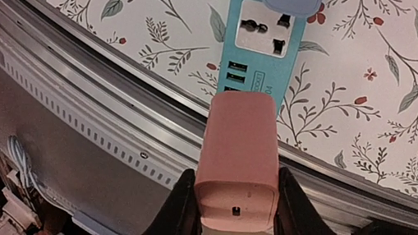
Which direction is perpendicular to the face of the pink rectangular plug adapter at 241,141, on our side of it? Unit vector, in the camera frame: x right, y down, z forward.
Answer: [-0.01, -0.71, -0.70]
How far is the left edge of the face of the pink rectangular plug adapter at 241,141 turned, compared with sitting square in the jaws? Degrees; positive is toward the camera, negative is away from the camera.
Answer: 3
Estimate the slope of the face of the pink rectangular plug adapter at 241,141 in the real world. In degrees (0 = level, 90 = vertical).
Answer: 87 deg
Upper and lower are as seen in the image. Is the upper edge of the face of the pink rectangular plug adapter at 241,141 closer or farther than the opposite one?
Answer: farther
